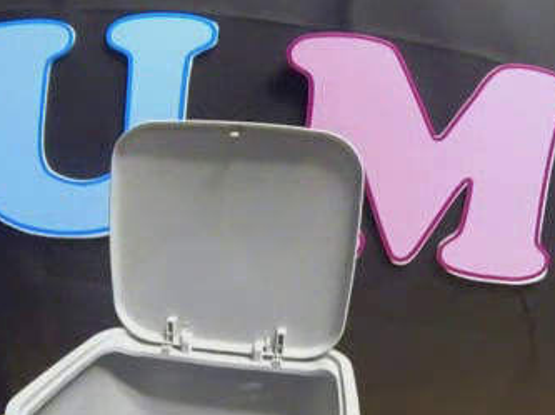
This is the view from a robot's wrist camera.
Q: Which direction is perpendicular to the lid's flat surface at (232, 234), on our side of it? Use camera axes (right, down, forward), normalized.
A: x=0.00, y=0.15, z=-0.99
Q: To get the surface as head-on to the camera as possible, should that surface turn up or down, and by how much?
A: turn it up by 12°
